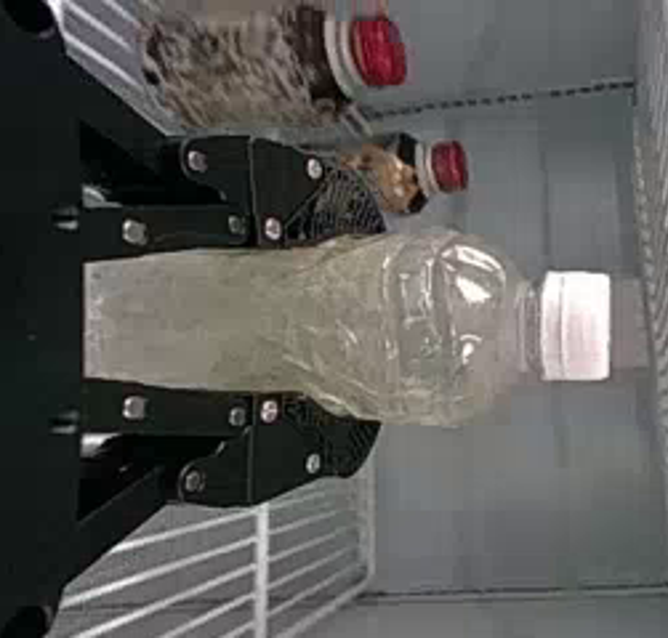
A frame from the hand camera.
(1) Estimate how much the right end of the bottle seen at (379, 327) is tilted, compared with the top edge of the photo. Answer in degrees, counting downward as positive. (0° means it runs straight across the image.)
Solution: 2
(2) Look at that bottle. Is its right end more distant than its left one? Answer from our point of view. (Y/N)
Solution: N
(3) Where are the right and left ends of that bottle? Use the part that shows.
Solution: (608, 335) and (84, 318)
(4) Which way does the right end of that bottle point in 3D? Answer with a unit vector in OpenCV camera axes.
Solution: (0.97, 0.04, -0.24)
